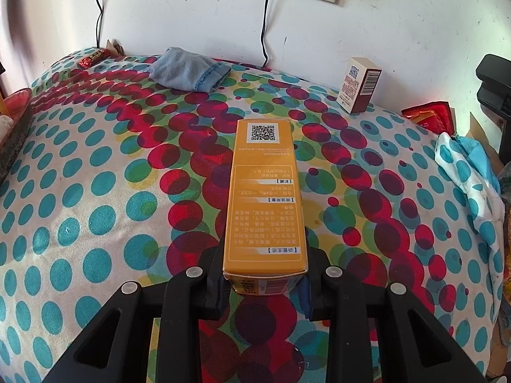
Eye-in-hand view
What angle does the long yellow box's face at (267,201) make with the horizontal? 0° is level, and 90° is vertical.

5 degrees

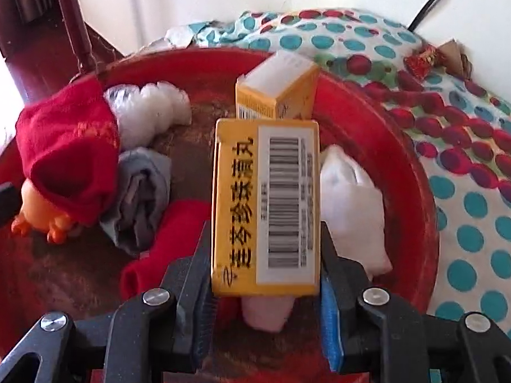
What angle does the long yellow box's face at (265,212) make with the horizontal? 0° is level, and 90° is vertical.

30 degrees

